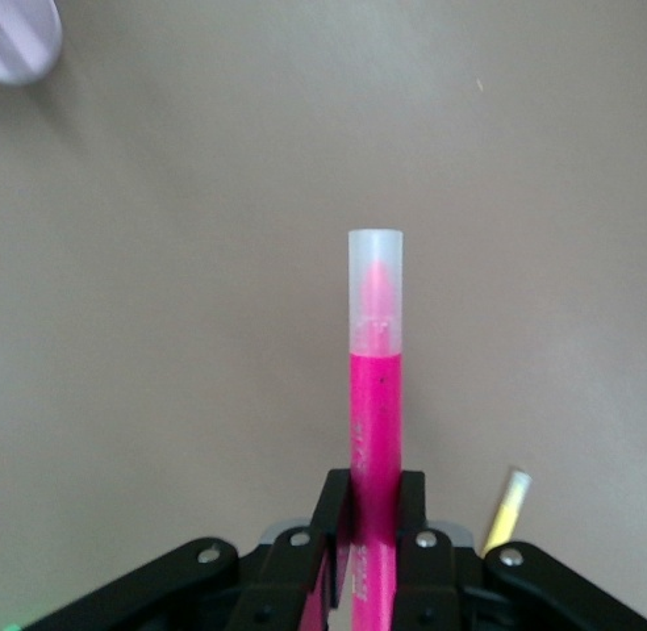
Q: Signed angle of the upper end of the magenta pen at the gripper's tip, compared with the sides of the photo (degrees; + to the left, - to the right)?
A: 0
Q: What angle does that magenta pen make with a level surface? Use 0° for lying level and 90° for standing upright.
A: 11°.
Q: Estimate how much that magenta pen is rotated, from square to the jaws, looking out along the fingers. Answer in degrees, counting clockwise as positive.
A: 1
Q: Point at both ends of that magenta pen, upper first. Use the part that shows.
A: (376, 230) and (374, 630)
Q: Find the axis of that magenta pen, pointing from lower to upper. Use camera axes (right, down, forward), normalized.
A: [0.00, -1.00, -0.06]
